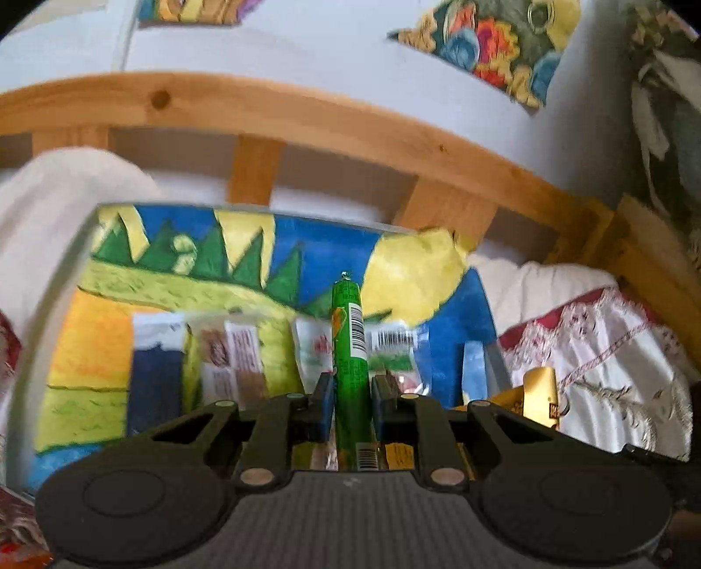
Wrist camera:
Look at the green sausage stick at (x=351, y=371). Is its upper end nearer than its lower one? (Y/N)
N
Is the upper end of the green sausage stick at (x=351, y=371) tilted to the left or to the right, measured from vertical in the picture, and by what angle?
3° left
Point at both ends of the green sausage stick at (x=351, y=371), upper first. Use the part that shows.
(x=345, y=271) and (x=356, y=470)
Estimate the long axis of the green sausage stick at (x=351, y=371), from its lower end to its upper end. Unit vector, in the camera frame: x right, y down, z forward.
(-0.05, -0.73, 0.68)
